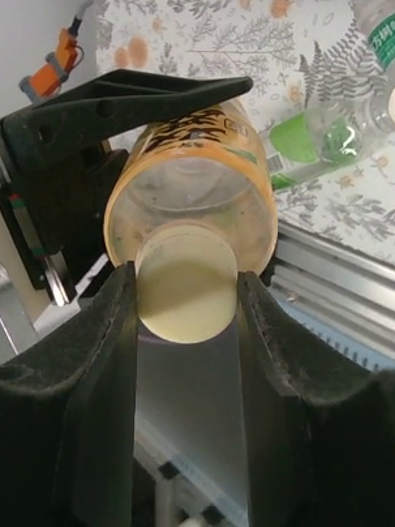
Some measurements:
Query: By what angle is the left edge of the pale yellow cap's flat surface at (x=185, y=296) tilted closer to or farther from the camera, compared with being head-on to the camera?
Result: 2° closer to the camera.
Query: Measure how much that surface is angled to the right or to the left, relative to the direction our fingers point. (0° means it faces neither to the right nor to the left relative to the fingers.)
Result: 4° to the right.
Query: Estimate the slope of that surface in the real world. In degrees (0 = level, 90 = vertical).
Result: 52°.
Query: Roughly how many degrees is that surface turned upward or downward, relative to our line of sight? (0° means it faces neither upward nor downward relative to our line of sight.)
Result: 23° downward.
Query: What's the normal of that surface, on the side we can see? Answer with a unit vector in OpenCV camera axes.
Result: [0.05, 0.32, -0.94]
